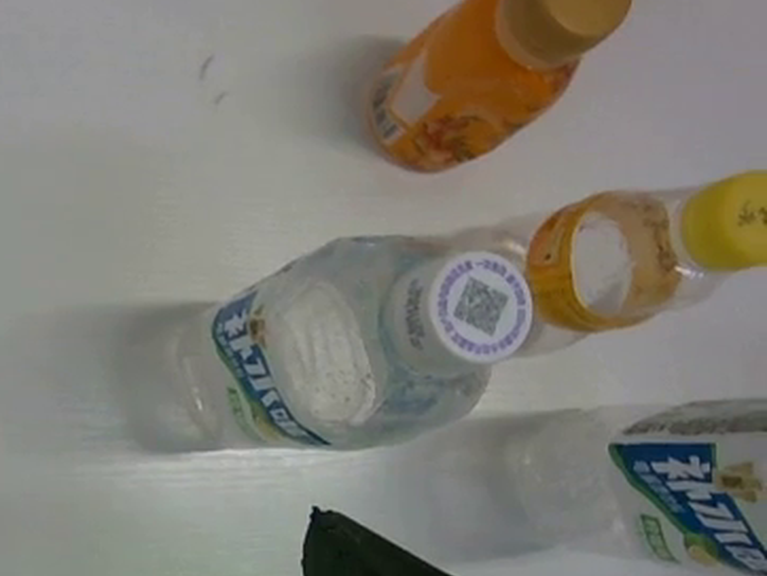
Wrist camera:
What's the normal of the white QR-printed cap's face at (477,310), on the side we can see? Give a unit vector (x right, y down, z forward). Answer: x=0.42, y=-0.19, z=-0.88
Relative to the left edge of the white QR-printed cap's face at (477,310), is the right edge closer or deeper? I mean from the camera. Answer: Deeper.
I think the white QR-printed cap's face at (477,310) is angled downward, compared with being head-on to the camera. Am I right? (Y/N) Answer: N
